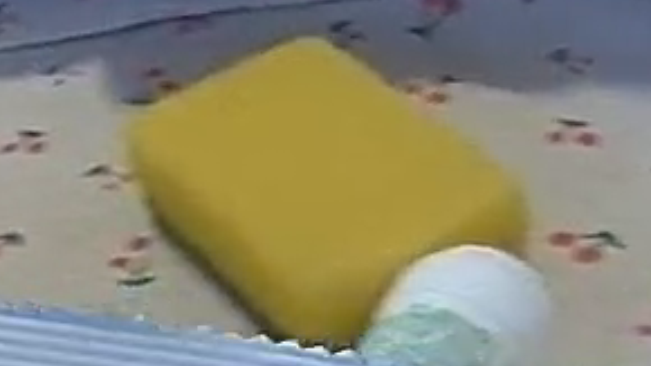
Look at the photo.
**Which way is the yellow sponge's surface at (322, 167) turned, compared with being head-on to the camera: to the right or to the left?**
Left.

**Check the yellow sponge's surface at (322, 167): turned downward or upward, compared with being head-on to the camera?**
Up.

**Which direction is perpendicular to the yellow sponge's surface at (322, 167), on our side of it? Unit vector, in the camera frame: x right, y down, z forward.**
[-0.12, -0.76, -0.64]

